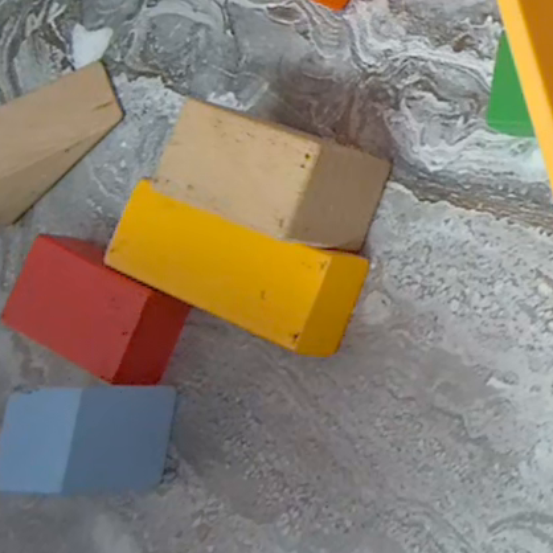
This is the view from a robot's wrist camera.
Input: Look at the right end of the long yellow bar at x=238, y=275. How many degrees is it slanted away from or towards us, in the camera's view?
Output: 49 degrees towards.
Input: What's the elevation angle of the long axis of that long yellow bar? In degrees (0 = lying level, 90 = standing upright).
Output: 2 degrees.
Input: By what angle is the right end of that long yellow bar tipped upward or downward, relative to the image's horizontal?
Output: 21 degrees down.
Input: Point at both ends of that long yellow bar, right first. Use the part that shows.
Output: x=353, y=319 and x=109, y=225
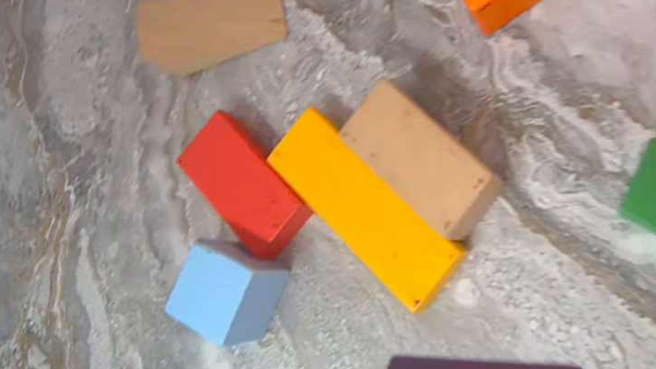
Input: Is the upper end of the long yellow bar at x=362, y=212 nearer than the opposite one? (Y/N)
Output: N
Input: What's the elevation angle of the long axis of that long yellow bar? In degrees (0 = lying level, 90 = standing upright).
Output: 0 degrees.
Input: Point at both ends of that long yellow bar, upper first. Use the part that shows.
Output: x=285, y=133 and x=439, y=290
